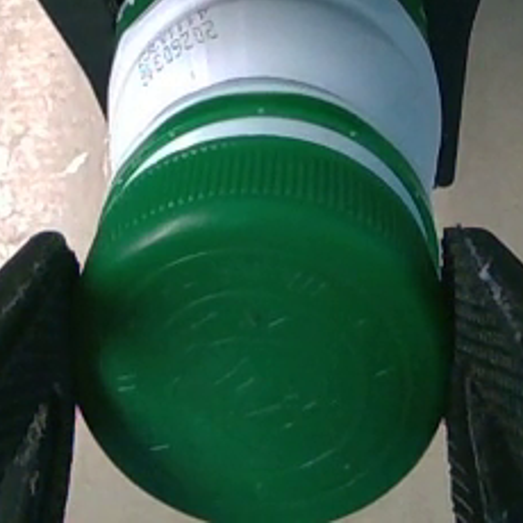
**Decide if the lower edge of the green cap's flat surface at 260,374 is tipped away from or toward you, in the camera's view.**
Away from me

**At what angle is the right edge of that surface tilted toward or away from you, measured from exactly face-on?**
Toward me by 2 deg

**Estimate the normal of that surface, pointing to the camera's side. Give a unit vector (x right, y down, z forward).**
x=-0.03, y=0.48, z=-0.88

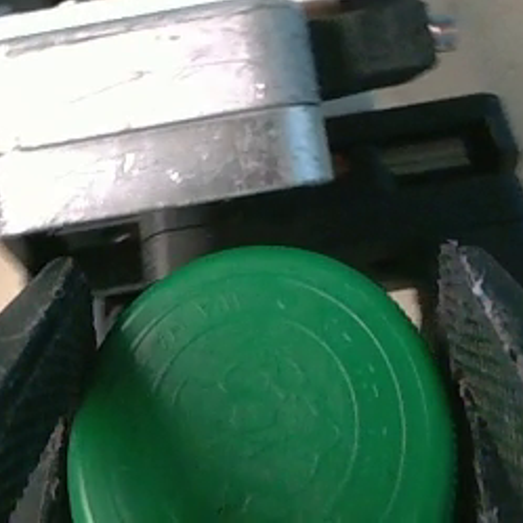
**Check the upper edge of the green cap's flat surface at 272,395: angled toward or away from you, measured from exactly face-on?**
Away from me

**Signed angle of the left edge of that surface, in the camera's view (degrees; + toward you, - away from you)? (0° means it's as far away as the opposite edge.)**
-2

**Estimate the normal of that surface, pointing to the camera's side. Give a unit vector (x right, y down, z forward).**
x=-0.04, y=-0.29, z=-0.96

